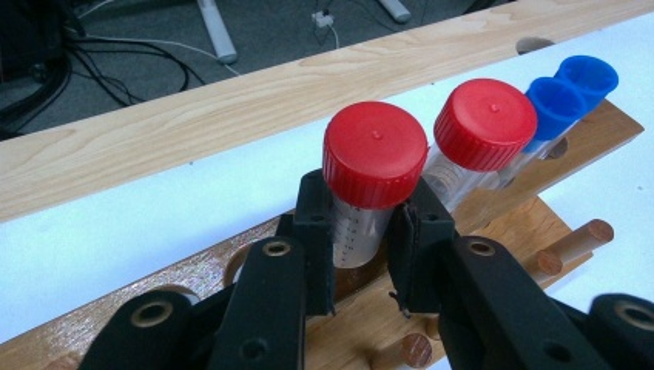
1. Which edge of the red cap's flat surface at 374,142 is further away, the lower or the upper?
Upper.
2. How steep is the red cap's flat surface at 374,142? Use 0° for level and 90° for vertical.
4°.
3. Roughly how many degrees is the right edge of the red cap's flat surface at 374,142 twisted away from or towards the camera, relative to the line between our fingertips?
0°.
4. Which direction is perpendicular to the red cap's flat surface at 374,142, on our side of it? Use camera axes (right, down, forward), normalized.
(0.00, -0.49, -0.87)
